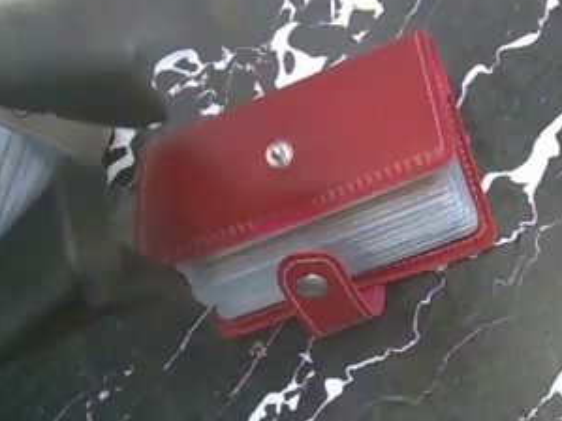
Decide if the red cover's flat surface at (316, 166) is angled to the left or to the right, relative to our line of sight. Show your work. Normal (right, down, forward): x=-0.40, y=-0.53, z=-0.75
Result: Left.
